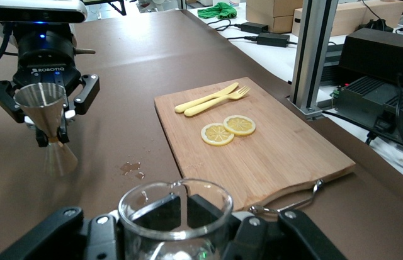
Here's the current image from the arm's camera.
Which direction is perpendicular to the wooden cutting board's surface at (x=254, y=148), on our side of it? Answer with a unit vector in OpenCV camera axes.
[-0.06, -0.79, -0.62]
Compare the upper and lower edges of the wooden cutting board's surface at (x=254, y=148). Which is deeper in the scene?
Upper
